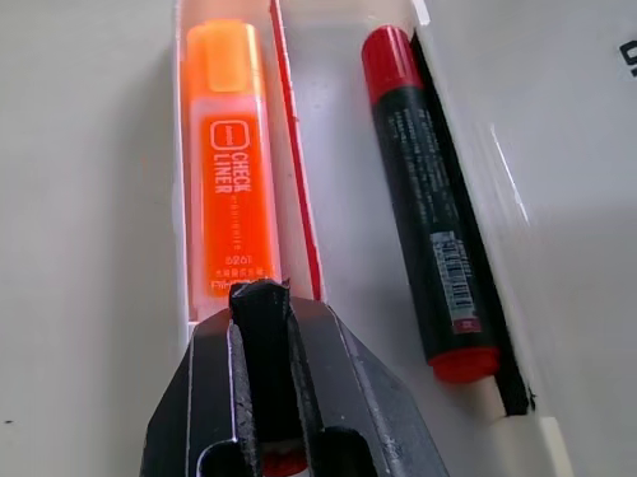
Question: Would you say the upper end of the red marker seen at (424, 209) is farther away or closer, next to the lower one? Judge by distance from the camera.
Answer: Farther away.

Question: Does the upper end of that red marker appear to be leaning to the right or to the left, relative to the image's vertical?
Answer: To the left.

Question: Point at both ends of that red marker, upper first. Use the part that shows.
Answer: (380, 28) and (465, 382)

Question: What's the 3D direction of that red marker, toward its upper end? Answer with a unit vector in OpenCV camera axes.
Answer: [-0.12, -0.85, 0.52]

